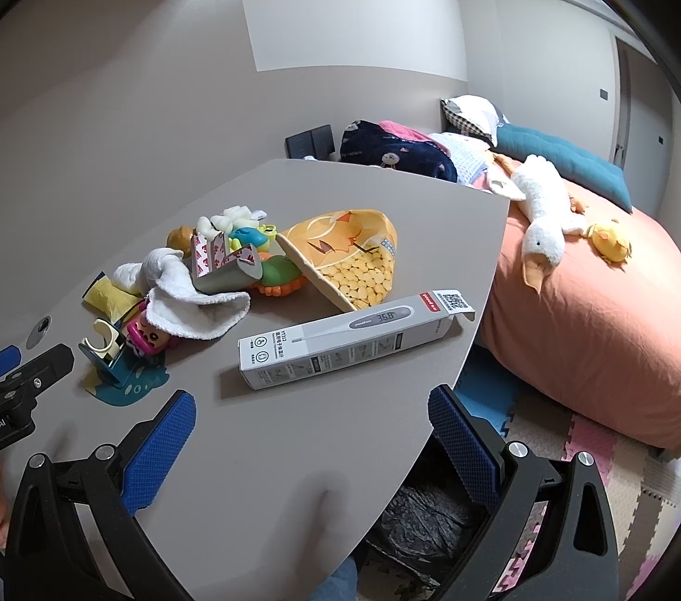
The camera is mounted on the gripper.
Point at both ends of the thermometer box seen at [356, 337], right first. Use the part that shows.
[471, 302] and [240, 369]
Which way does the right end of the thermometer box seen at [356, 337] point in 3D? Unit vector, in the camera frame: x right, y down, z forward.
(0.96, -0.26, 0.14)
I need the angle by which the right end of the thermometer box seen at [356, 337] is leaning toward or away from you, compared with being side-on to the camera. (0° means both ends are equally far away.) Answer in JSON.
{"direction": "away", "degrees": 11}
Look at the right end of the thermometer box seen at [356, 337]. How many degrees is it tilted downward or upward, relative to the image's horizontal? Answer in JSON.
{"direction": "up", "degrees": 16}
